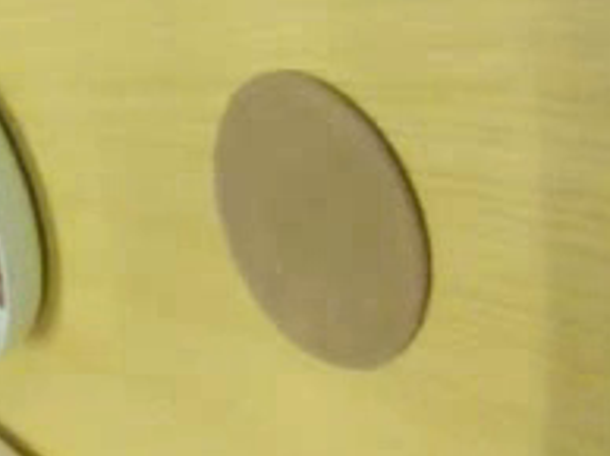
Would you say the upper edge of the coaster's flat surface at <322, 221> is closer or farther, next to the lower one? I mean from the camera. closer
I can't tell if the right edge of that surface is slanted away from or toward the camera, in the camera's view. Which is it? toward
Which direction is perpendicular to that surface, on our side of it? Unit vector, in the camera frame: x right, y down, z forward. [-0.73, 0.29, -0.61]
